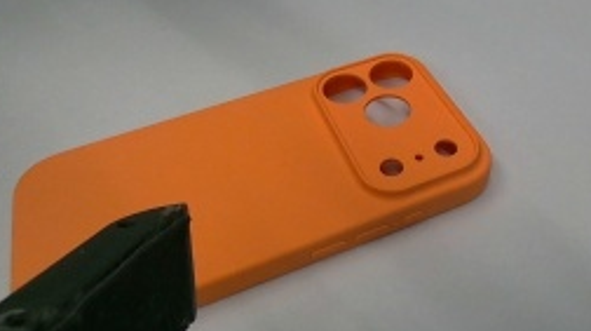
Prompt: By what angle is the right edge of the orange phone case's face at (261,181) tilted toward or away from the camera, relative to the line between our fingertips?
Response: 3° toward

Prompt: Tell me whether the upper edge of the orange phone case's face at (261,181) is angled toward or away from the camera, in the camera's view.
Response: away

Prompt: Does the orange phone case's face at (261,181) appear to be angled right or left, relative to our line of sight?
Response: left

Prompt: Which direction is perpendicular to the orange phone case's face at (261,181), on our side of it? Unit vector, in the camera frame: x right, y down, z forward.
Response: x=-0.17, y=-0.64, z=-0.75

